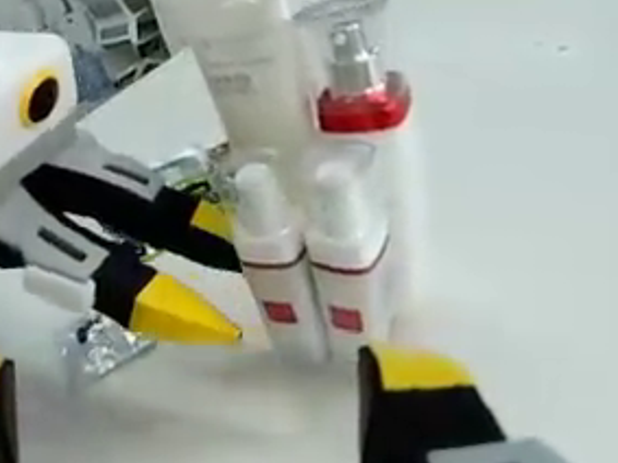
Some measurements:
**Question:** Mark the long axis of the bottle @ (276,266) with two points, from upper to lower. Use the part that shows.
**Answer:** (245,164) and (305,367)

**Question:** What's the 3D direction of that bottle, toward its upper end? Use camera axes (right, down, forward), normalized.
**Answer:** [-0.20, -0.81, -0.56]

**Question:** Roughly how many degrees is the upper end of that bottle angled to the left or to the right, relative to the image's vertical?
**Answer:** 16 degrees to the left

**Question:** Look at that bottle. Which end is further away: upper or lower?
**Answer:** the lower end

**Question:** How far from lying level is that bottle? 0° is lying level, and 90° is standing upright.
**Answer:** 85 degrees

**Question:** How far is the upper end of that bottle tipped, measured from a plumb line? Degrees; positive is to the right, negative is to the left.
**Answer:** 1

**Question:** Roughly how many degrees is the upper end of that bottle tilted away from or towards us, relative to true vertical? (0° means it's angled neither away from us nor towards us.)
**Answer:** 5 degrees away from us

